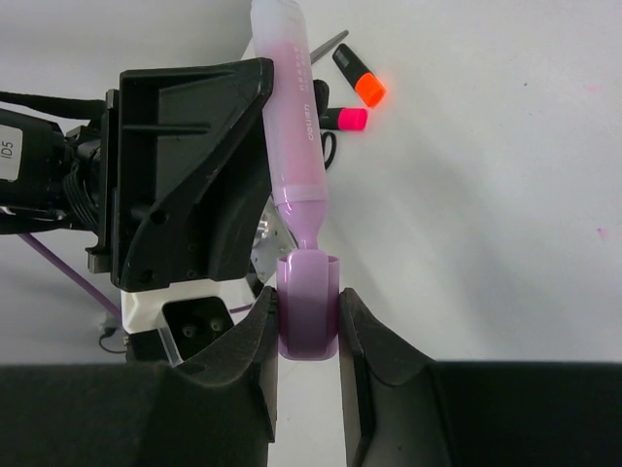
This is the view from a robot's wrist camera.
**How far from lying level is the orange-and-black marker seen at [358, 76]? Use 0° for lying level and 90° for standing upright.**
1 degree.

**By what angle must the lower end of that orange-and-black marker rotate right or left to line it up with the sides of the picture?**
Turn it left by 39 degrees.

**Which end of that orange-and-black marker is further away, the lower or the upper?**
The upper end.

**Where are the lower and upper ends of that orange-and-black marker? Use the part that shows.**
[379, 102] and [336, 48]

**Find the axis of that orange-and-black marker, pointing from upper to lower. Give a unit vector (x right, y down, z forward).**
(0.38, 0.77, -0.51)

